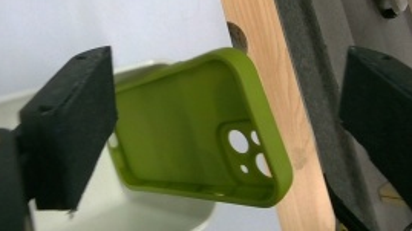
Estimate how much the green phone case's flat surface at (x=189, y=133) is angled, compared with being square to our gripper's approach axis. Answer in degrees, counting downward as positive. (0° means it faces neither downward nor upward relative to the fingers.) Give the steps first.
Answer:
Normal (right, down, forward): x=-0.65, y=0.41, z=-0.64
Fingers: x=-0.02, y=-0.49, z=0.87
Result: 4
